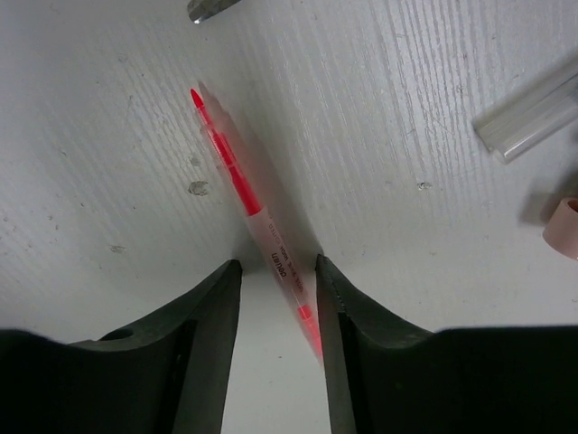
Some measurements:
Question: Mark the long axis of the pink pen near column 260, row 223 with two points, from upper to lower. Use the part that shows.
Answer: column 193, row 89 and column 326, row 355

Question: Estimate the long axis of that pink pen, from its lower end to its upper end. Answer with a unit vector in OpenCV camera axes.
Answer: x=-0.36, y=-0.81, z=-0.47

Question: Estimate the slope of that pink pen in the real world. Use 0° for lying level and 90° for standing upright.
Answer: 1°

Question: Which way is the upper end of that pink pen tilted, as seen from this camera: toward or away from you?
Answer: Toward

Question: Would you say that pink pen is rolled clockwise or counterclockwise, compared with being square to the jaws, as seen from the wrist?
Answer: CCW

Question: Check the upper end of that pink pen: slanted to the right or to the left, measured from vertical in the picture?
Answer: Left

